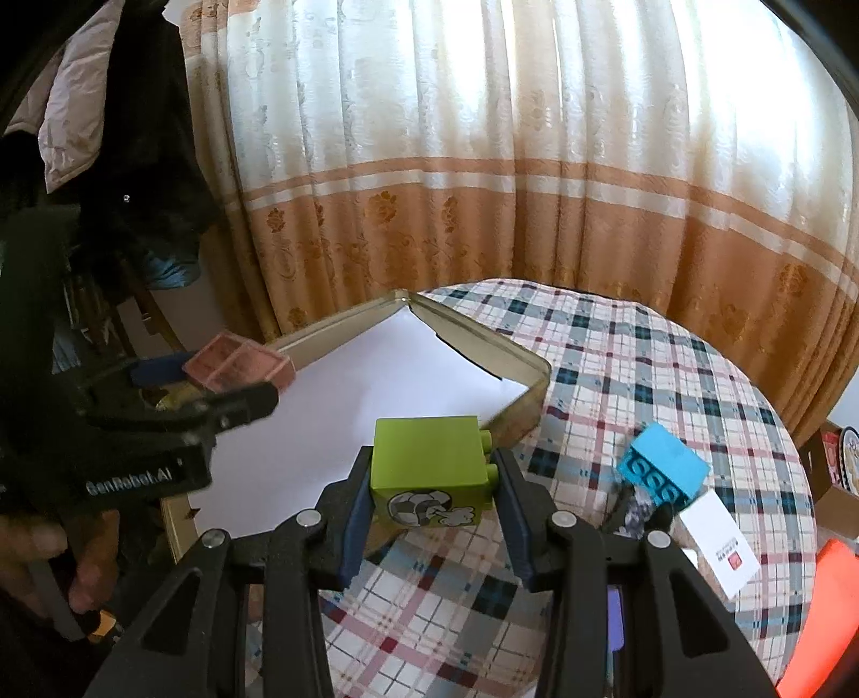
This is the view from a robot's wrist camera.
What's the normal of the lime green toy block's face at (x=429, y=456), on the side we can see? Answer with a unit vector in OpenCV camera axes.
x=-0.03, y=-0.80, z=-0.60
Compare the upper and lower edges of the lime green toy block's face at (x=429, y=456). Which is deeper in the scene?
the upper edge
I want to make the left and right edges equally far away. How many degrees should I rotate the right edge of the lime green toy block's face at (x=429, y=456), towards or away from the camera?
turn it 2 degrees away from the camera
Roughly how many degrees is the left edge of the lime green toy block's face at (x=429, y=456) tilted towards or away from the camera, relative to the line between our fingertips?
2 degrees away from the camera
